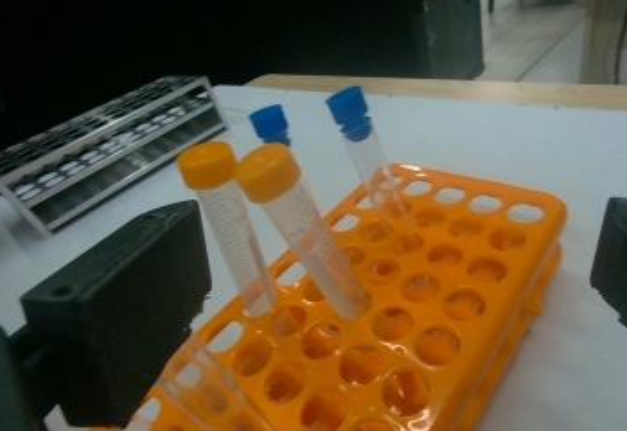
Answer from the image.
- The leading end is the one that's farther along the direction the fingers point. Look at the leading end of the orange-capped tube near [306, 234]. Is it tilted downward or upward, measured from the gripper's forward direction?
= Down.
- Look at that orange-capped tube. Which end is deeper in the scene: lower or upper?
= Lower.
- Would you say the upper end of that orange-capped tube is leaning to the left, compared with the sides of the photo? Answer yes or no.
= Yes.
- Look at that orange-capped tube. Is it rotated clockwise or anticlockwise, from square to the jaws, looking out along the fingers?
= Anticlockwise.
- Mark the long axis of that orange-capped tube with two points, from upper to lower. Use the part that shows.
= [253, 150] and [359, 316]
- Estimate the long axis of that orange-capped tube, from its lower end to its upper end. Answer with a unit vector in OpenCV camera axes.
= x=-0.41, y=-0.70, z=-0.58
